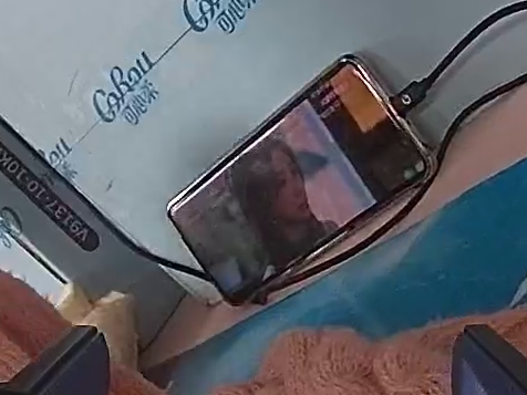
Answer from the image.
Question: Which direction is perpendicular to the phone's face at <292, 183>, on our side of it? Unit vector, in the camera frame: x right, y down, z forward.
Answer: x=-0.50, y=0.29, z=-0.82

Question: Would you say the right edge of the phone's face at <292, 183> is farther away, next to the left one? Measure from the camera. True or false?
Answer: False.

